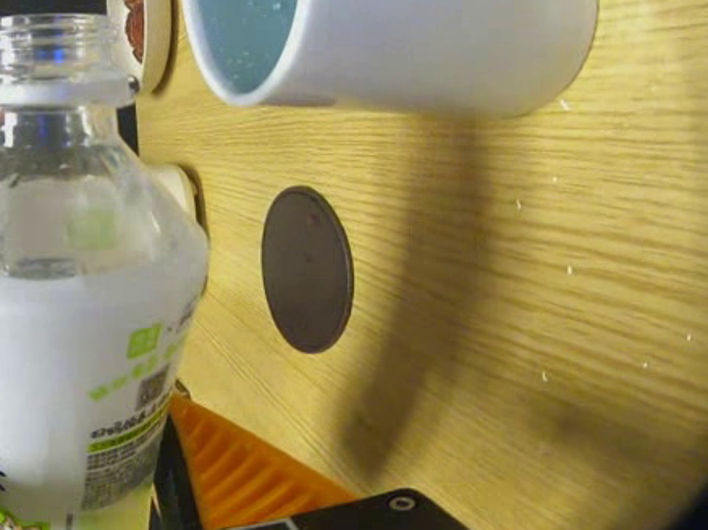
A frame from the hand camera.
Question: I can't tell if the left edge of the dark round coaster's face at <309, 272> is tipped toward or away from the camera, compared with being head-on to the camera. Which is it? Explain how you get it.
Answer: Normal (right, down, forward): [-0.74, 0.21, -0.64]
Result: away

